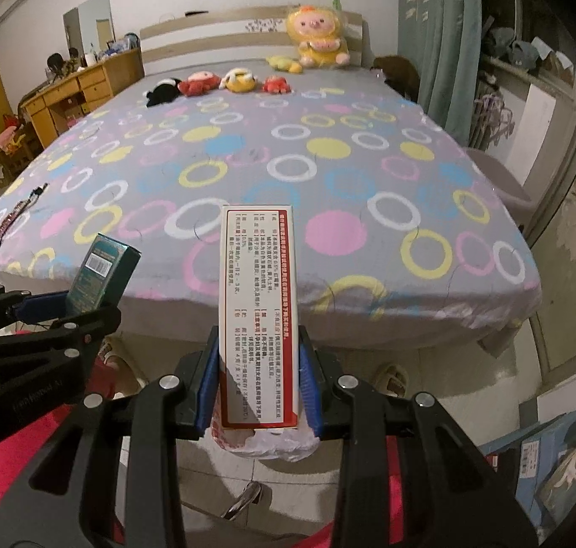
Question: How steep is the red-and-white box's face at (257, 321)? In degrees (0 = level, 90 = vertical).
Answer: 24 deg

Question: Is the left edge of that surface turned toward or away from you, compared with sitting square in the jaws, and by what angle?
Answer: toward by 1 deg

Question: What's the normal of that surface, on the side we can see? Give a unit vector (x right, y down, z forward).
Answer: [0.13, -0.21, -0.97]

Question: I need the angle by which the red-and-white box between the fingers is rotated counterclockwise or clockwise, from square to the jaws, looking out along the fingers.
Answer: CCW by 1 deg

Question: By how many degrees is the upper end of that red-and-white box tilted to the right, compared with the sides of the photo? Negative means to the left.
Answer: -1

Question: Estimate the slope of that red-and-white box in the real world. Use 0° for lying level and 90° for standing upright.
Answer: 23 deg

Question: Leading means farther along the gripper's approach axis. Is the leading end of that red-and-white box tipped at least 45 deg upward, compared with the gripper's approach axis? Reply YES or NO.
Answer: YES

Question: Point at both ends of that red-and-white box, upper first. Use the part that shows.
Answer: (256, 205) and (259, 428)

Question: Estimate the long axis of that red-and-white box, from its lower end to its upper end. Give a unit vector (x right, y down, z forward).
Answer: [-0.03, -0.98, 0.21]

